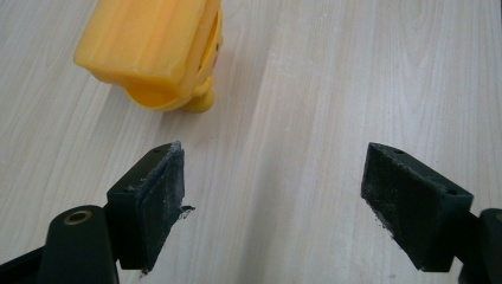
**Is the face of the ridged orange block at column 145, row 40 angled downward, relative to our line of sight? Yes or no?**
No

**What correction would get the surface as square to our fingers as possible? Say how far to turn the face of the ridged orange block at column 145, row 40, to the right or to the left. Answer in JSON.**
{"turn": "right", "degrees": 7}

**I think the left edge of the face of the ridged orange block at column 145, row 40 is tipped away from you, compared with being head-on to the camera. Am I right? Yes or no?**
Yes

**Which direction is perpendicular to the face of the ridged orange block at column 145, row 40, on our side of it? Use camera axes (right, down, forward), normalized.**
[-0.10, -0.25, -0.96]

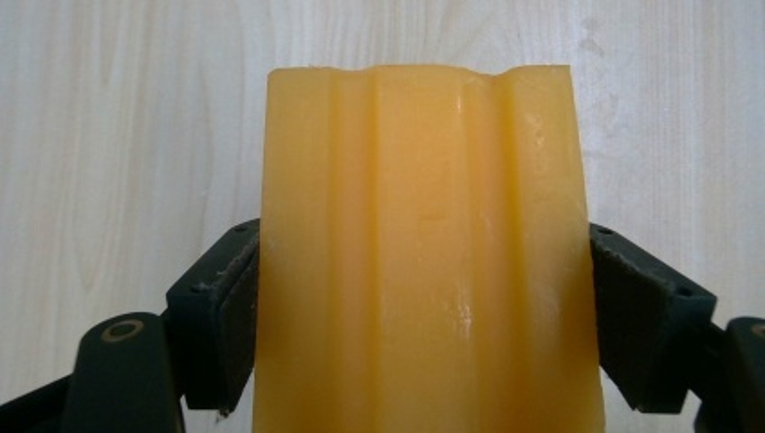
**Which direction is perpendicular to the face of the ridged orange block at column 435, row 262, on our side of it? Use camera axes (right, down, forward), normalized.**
[0.00, -0.12, -0.99]

